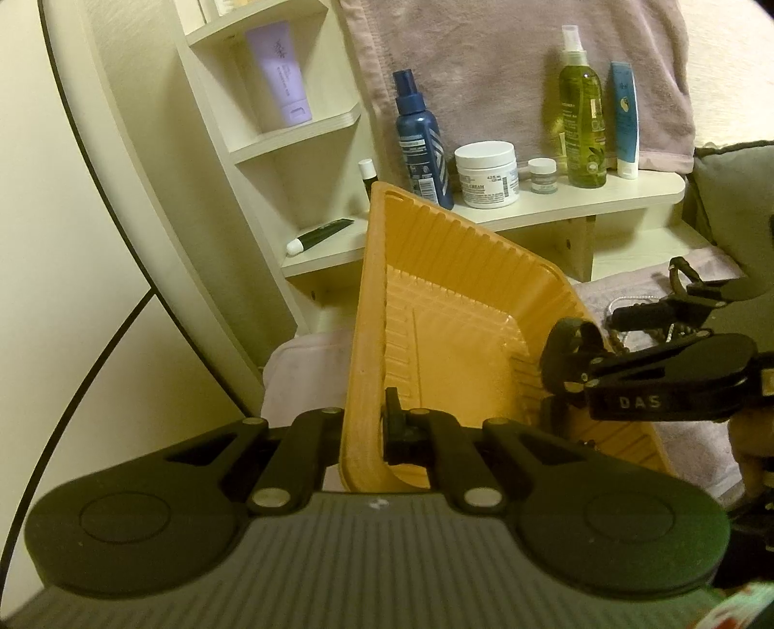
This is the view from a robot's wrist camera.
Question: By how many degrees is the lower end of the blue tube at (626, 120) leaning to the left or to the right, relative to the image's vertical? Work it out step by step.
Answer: Ends: lower (628, 179); upper (620, 62)
Result: To the right by 4 degrees

